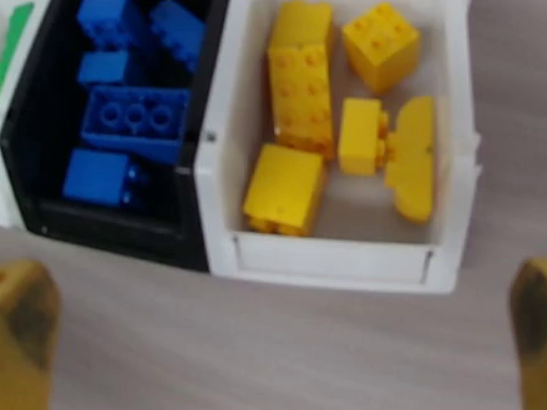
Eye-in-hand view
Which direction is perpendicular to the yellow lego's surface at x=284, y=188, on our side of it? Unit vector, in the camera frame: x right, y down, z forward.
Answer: x=-0.16, y=-0.24, z=-0.96
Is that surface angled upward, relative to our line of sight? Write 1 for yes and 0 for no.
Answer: 1
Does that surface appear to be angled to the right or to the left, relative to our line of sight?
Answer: To the left.
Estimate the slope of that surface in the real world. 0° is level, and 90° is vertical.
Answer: 2 deg.
